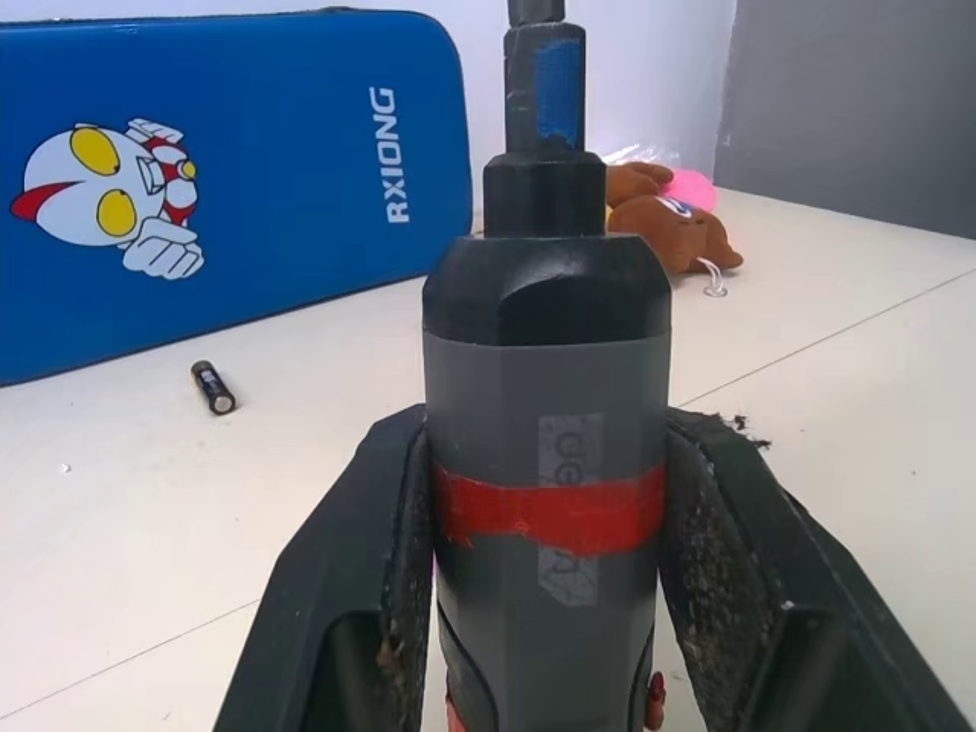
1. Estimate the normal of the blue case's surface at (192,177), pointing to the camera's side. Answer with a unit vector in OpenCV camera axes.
[0.57, 0.40, -0.72]
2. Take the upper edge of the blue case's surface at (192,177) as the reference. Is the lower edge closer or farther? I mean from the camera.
farther
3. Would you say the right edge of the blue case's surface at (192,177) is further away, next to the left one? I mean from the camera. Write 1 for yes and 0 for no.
1
